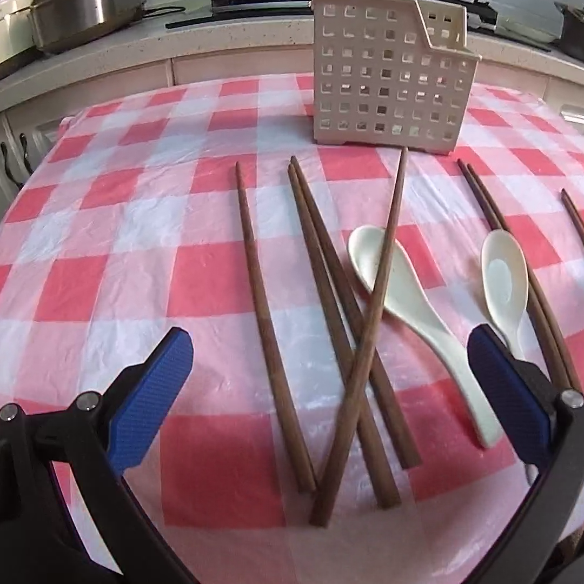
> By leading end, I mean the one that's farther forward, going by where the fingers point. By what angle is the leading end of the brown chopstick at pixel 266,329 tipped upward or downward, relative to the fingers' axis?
Up by 30°.
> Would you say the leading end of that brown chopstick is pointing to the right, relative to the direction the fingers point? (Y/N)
N
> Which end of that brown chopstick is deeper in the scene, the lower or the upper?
Upper.
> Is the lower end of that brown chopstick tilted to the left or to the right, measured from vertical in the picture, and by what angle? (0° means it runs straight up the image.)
Right by 12°.
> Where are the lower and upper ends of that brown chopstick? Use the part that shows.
309,492 and 237,162
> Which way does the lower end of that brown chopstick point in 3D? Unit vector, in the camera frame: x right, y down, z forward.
[0.21, 0.79, -0.58]
